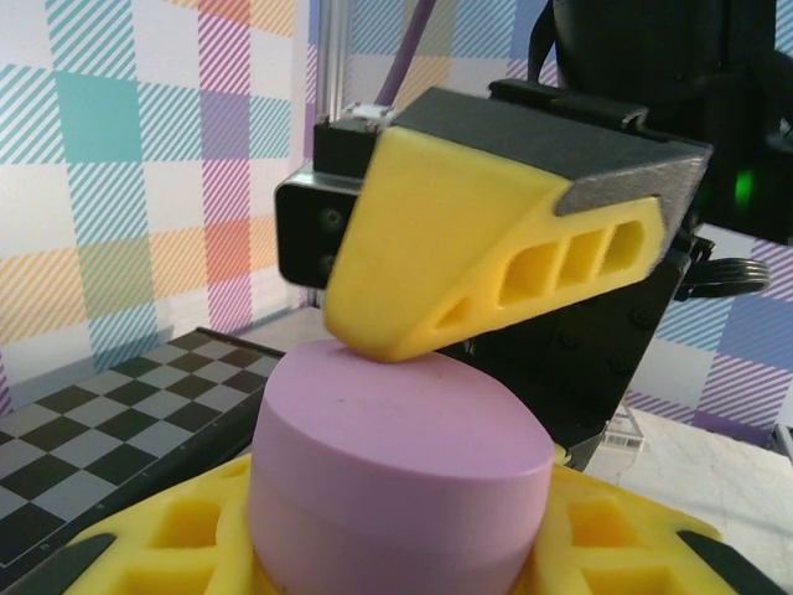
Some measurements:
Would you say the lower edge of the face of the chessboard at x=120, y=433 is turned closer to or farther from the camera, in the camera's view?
Closer.
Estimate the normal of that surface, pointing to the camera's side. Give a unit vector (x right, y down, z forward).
[0.10, -0.94, -0.33]
